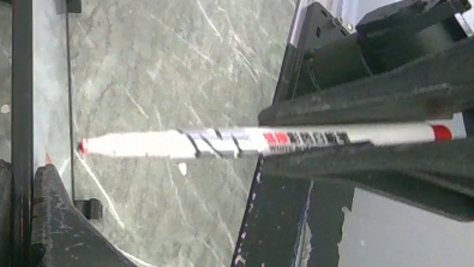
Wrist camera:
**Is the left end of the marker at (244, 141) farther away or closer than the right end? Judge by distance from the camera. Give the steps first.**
Ends: left (78, 149); right (451, 131)
Axis, right to left (right, down, forward): [-0.93, 0.05, -0.36]
Result: Closer.

